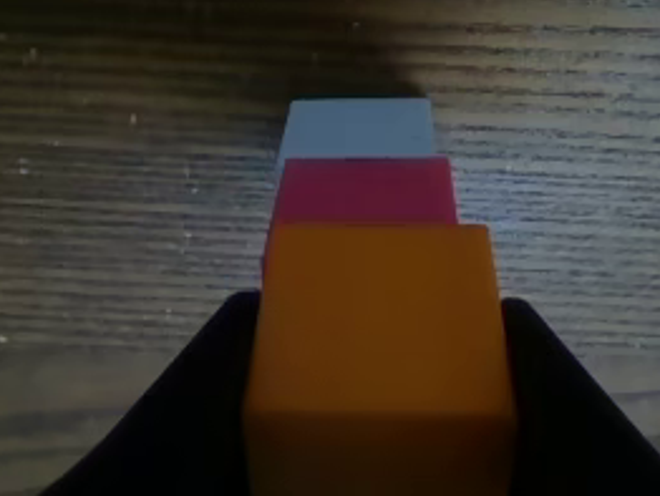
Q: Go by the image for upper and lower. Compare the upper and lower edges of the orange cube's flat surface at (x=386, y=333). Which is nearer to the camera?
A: Lower.
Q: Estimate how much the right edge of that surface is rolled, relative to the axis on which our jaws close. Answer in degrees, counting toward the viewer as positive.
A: -1
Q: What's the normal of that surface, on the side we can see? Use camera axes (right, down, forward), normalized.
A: [-0.04, -0.61, -0.79]
